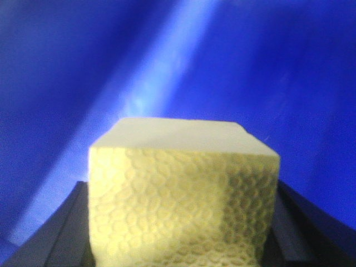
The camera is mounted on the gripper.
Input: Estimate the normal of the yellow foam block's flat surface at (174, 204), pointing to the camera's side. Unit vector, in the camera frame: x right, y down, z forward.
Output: [0.07, 0.18, -0.98]
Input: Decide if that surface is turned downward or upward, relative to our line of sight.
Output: Down
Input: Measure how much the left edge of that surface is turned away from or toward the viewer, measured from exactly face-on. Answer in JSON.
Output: {"direction": "toward", "degrees": 4}
